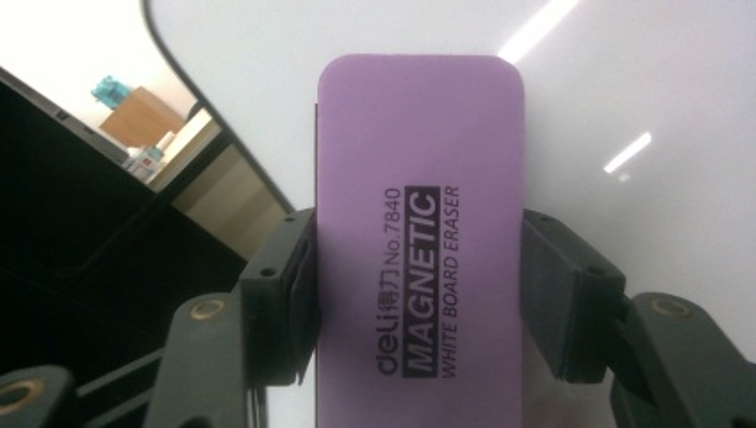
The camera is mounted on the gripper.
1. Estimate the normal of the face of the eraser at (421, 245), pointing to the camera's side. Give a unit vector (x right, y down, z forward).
(-0.10, 0.02, -1.00)
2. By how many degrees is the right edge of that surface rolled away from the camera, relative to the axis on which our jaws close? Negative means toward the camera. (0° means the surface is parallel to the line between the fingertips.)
-6
